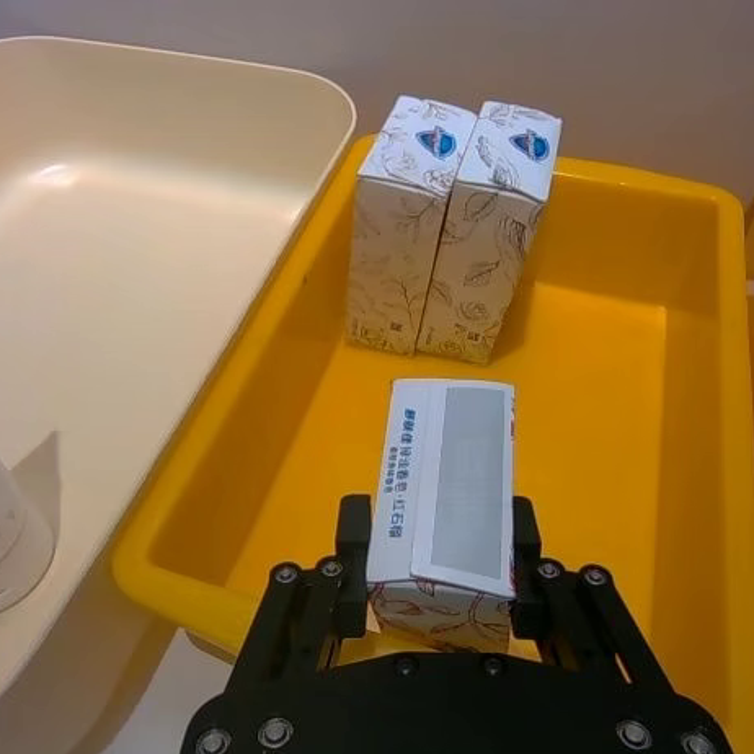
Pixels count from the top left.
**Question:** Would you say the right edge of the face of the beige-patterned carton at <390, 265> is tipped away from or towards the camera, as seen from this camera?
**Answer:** Towards

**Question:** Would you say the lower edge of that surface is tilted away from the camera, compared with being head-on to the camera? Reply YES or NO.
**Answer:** YES

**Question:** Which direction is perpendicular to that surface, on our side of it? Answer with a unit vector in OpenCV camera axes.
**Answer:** x=-0.24, y=0.77, z=-0.59

